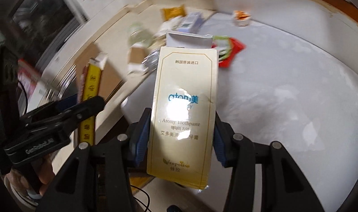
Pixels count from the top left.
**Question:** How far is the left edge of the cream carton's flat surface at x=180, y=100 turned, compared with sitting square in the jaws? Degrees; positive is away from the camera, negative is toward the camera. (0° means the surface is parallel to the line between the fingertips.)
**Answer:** 12

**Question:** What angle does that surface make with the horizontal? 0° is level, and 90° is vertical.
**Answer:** 19°

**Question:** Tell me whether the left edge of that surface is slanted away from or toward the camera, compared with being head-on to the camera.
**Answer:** away

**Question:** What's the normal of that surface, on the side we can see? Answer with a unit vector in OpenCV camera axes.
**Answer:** [-0.21, -0.12, -0.97]

